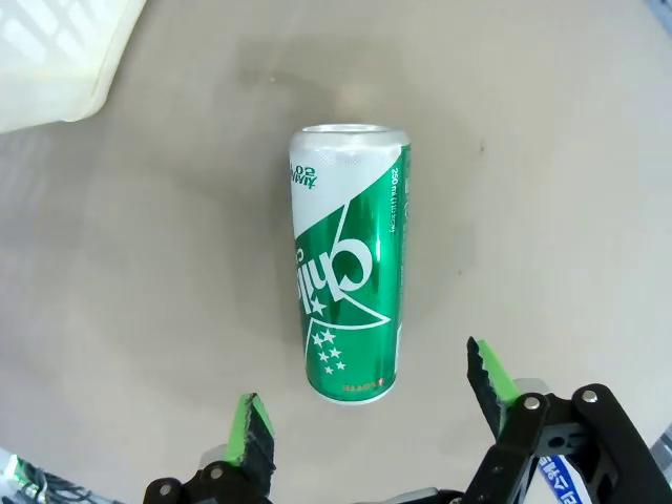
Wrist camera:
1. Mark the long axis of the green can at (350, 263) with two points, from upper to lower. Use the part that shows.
(346, 123) and (353, 402)
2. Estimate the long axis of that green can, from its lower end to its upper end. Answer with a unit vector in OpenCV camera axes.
x=-0.04, y=-0.92, z=-0.39
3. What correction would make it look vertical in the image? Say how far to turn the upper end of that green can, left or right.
turn it 1 deg right
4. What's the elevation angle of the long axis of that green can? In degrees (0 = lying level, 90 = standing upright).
2 deg
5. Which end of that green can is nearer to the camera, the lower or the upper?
the upper end
